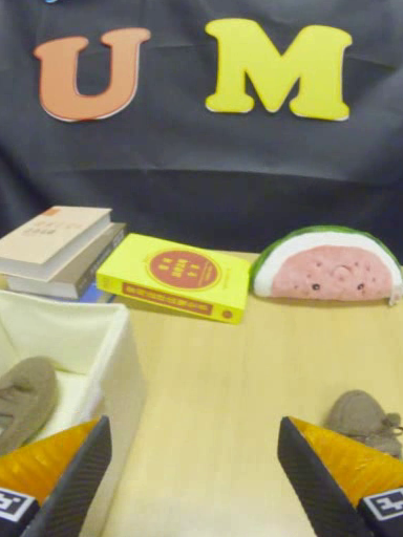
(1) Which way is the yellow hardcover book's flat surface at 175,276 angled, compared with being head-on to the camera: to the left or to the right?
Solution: To the right
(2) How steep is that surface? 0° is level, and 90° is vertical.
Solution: 10 degrees
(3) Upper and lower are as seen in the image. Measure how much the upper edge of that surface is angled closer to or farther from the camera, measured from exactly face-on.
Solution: Farther from the camera by 53 degrees
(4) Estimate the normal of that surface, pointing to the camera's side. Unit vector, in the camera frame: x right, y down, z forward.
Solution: (0.18, -0.81, -0.56)
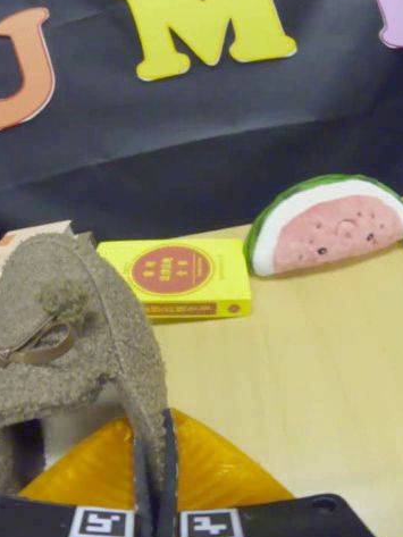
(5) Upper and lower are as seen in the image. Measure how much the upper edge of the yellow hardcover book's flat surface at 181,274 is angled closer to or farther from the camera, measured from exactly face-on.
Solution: Farther from the camera by 49 degrees
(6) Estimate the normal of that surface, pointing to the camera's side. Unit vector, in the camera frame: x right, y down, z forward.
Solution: (-0.01, -0.77, -0.64)
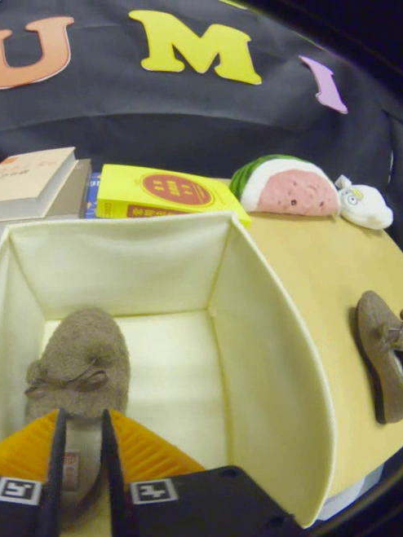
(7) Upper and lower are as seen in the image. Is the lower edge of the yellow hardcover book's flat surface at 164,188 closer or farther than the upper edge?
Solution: Closer
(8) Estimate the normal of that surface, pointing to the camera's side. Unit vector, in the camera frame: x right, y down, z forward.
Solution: (0.35, -0.67, -0.66)
